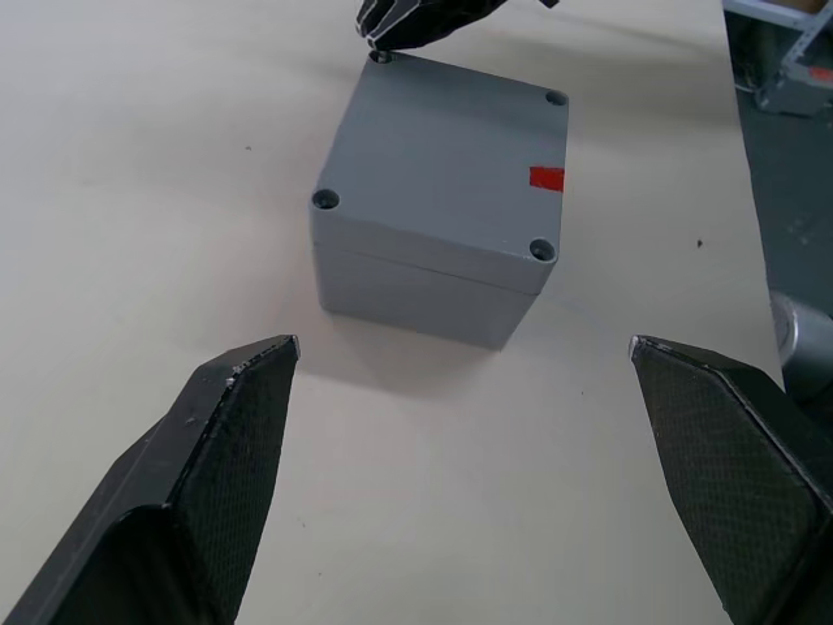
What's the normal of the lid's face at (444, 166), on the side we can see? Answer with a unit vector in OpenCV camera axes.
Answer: (0.14, -0.49, -0.86)
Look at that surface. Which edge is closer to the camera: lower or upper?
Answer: Lower.
